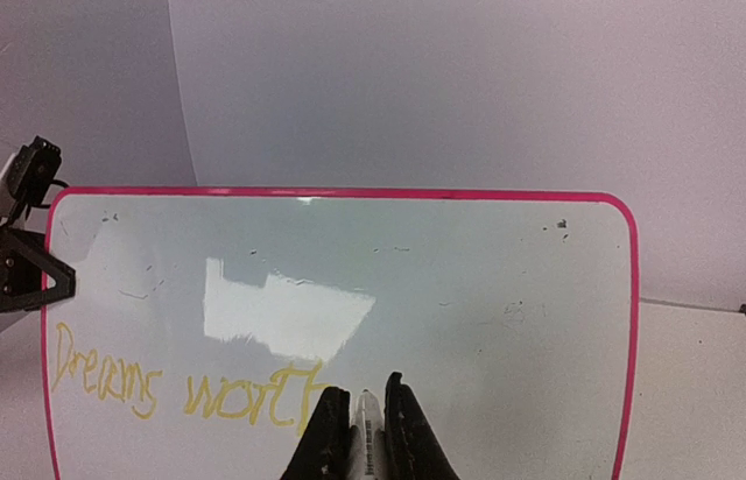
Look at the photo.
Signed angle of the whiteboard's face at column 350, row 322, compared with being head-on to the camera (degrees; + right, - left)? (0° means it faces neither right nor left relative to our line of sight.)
-11
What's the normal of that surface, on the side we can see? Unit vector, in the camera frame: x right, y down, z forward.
x=-0.13, y=-0.11, z=-0.99
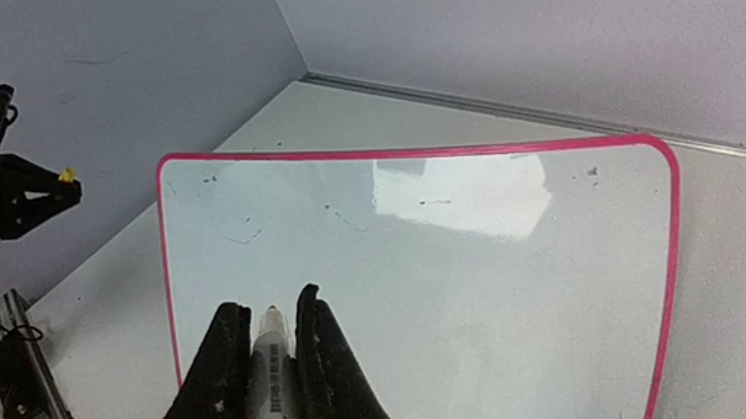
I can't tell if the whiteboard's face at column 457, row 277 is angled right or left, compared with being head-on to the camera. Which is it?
left
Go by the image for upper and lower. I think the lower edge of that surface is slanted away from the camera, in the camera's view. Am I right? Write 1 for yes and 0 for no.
1
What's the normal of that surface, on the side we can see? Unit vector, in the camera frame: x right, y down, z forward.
x=-0.43, y=0.21, z=-0.88
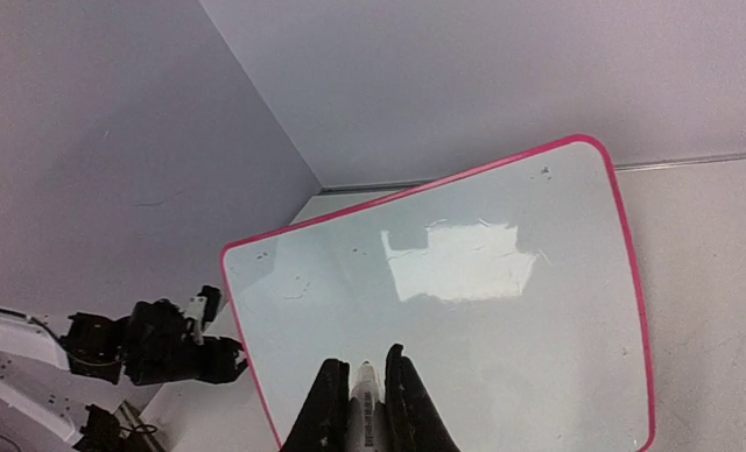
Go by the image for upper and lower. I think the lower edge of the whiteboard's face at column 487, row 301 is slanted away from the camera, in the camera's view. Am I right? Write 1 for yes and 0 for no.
1
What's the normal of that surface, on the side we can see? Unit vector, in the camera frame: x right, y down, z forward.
x=-0.43, y=0.14, z=-0.89
